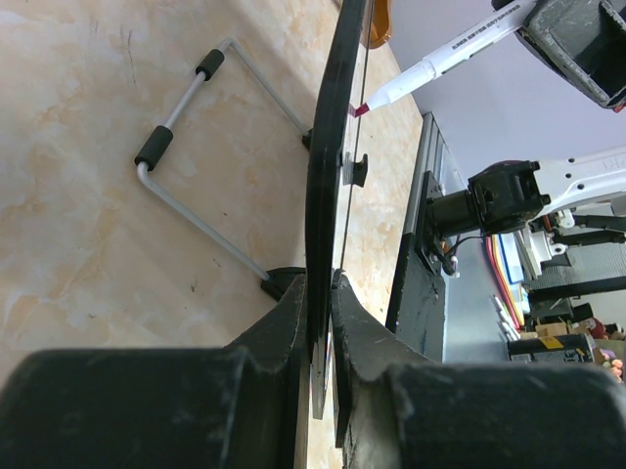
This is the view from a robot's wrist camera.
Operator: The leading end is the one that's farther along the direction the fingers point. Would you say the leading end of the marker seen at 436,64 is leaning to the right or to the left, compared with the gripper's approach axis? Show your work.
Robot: Ends: right 537,2; left 354,114
Axis, left to right (right, down, forward): x=0.85, y=-0.53, z=-0.03
Fingers: x=0.02, y=-0.76, z=0.65
Result: Right
